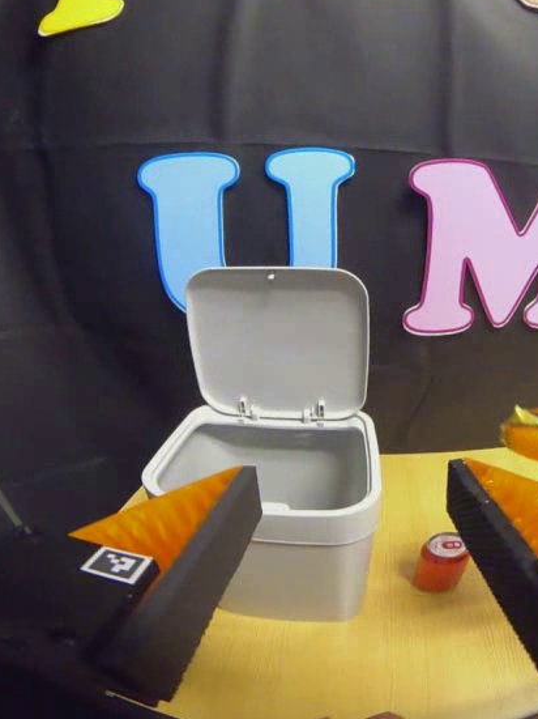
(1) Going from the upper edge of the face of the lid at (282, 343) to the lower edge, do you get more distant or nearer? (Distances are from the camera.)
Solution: more distant
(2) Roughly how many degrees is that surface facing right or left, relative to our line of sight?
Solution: 9° left
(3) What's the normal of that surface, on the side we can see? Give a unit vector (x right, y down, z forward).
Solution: (-0.17, 0.49, -0.86)
